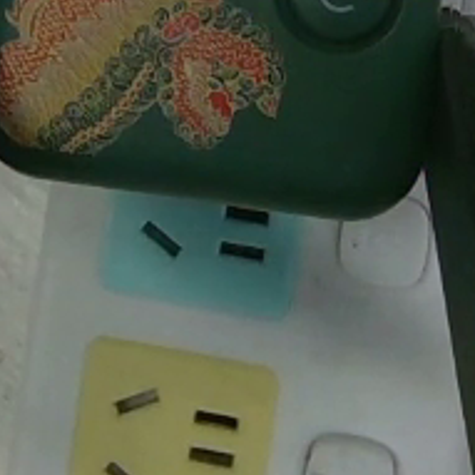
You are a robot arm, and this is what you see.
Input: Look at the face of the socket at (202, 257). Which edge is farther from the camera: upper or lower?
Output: The lower edge.
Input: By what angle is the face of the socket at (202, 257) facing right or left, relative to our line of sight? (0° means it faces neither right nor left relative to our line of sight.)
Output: Left by 10 deg.
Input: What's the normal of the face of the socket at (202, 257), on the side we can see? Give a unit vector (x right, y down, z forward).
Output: [-0.13, 0.32, -0.94]
